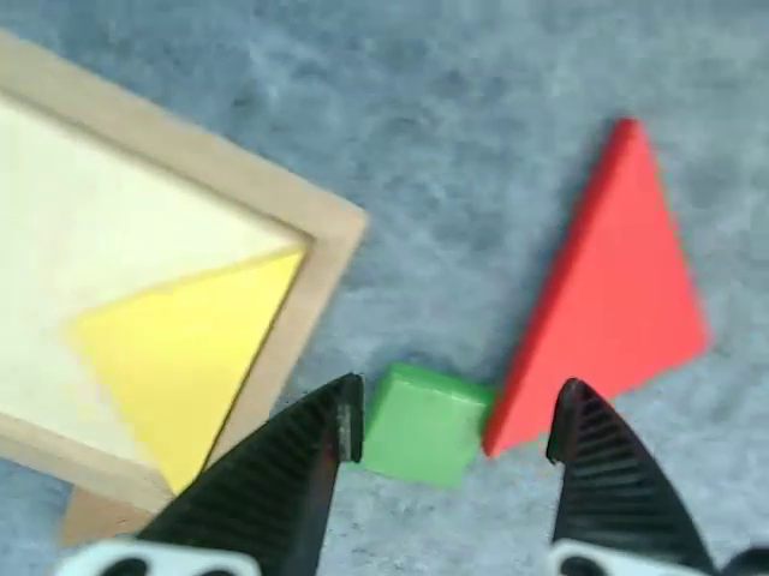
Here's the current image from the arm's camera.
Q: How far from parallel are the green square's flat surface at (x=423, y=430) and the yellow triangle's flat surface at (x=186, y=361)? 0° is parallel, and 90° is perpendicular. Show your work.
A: Normal (right, down, forward): [0.03, 0.40, -0.91]
Other normal: [-0.03, 0.40, -0.92]
Result: 3°
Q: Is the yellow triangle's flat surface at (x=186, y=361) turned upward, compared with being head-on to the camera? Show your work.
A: Normal (right, down, forward): [-0.03, 0.40, -0.92]
Result: no
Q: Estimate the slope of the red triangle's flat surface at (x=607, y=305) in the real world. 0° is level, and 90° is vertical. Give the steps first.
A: Normal (right, down, forward): [0.08, 0.41, -0.91]
Up: [-0.03, 0.40, -0.92]
Result: 6°
